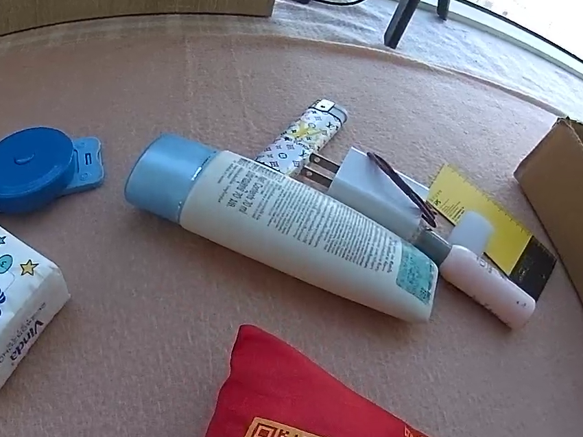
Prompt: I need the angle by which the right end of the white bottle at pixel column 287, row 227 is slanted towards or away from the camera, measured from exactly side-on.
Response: 0°

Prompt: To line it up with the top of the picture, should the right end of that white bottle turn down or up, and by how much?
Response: turn it up by 25°

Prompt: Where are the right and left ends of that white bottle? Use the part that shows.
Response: column 436, row 302 and column 134, row 162

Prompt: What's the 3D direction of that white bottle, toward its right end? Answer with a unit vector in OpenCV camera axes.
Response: [0.90, 0.43, -0.01]

